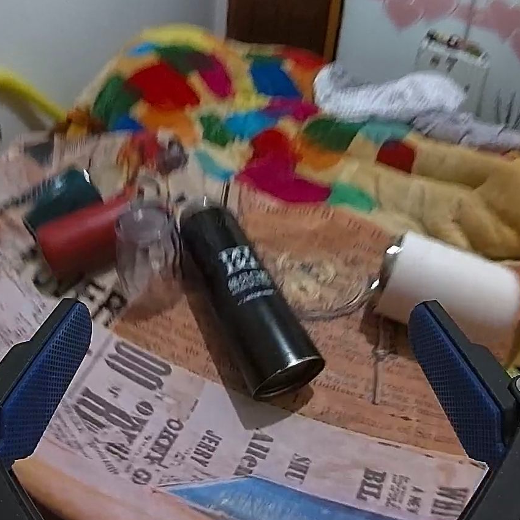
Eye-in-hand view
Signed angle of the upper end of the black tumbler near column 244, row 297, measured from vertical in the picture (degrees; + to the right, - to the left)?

-27

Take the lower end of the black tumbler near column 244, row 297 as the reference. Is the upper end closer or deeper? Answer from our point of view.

deeper

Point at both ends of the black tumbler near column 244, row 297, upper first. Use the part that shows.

column 196, row 202 and column 294, row 390

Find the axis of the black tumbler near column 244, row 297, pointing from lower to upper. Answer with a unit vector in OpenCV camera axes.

[-0.42, -0.71, 0.57]

